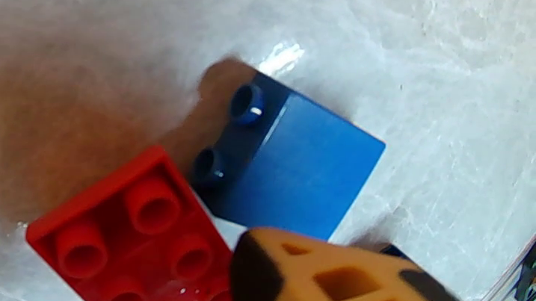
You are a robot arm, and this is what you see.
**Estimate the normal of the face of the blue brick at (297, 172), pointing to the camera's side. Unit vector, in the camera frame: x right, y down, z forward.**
[0.48, 0.39, -0.79]

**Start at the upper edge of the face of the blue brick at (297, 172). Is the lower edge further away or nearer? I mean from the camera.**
further away

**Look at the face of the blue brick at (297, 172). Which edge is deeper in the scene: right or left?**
the right edge

